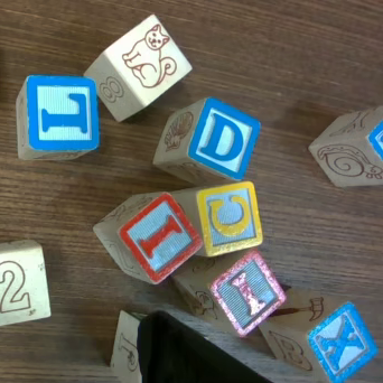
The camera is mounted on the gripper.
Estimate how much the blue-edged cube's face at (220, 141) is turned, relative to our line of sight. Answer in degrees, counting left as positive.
-37
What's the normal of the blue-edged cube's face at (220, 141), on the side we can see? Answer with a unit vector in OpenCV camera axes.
(0.55, -0.04, -0.83)
